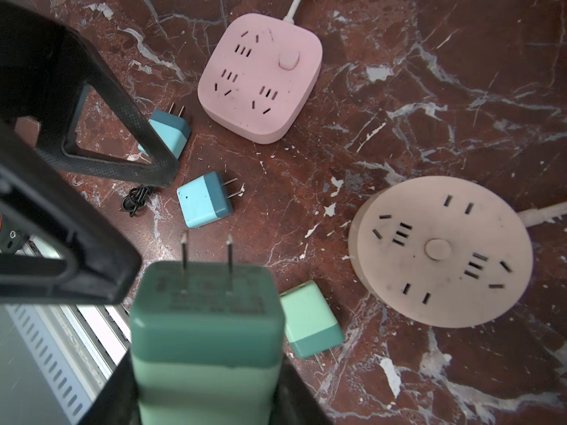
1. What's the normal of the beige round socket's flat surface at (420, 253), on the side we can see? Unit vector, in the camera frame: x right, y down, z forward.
[0.00, -0.07, -1.00]
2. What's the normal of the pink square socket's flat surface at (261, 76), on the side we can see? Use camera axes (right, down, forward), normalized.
[0.00, -0.07, -1.00]
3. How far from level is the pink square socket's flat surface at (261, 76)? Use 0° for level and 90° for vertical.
0°.
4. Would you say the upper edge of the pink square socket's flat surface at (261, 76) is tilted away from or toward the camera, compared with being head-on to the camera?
Away from the camera.
